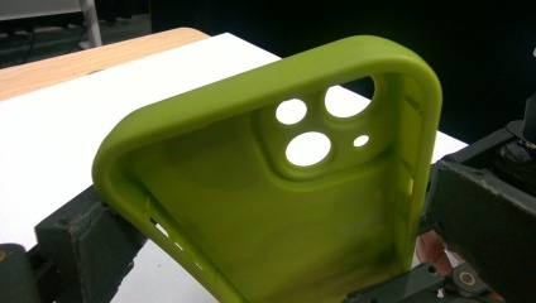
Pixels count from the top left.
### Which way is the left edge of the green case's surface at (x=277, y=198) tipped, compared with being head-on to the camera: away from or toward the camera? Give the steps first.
Normal (right, down, forward): x=0.17, y=0.53, z=-0.83
Result: Toward.

